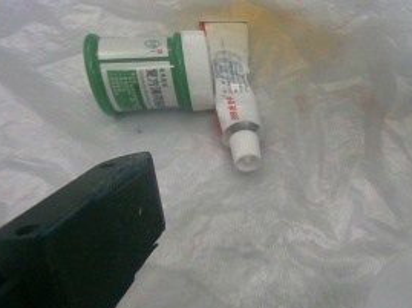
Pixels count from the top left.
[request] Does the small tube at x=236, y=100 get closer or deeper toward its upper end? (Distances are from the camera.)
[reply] deeper
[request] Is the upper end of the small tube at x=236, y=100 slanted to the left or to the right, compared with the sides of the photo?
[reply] left
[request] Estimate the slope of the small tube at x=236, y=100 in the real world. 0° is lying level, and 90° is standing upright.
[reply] 4°
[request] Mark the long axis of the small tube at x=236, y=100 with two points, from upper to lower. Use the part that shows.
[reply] x=222, y=21 and x=248, y=170
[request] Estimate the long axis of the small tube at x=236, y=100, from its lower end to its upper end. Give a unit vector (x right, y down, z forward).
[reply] (-0.06, -0.75, 0.65)
